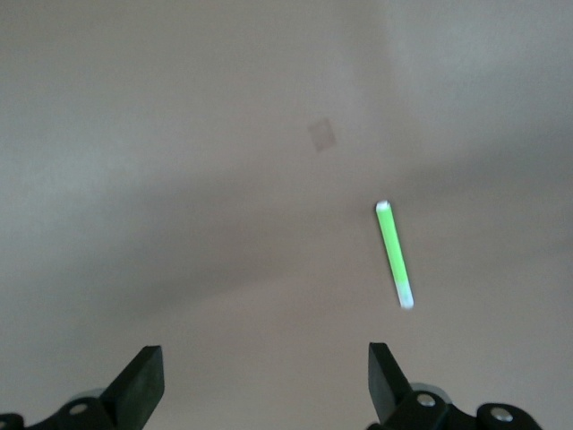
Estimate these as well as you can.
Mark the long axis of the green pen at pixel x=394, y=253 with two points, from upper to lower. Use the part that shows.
x=381, y=201 and x=408, y=308
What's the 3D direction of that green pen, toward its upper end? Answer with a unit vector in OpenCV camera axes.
[-0.32, -0.90, -0.29]
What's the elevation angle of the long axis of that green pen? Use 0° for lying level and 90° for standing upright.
3°
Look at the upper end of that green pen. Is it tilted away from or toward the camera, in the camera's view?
toward
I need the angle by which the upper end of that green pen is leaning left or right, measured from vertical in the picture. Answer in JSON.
{"direction": "left", "degrees": 14}
